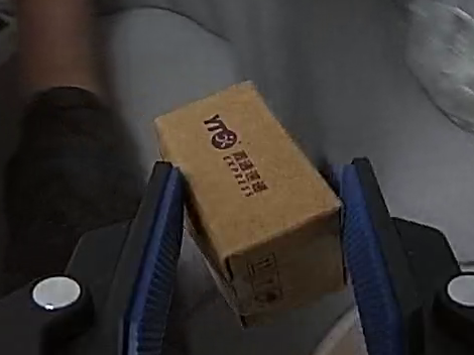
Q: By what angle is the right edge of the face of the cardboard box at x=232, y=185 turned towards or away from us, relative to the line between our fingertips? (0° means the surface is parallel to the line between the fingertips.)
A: 10 degrees towards us
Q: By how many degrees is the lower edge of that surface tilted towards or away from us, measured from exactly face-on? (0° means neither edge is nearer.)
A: 37 degrees towards us
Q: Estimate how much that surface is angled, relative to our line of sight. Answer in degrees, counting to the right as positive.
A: -14
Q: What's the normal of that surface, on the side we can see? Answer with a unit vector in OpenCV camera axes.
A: x=-0.19, y=-0.61, z=-0.77
